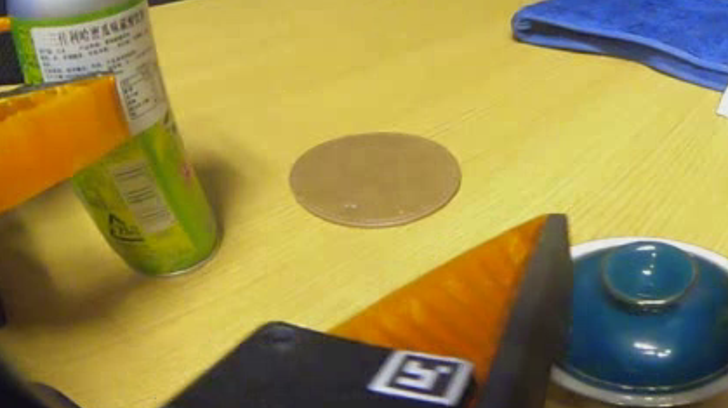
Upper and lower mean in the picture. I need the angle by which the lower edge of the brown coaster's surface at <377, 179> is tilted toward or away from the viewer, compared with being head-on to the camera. Toward by 55 deg
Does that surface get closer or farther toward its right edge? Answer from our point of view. Closer
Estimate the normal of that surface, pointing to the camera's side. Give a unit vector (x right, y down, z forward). x=-0.13, y=-0.78, z=-0.61
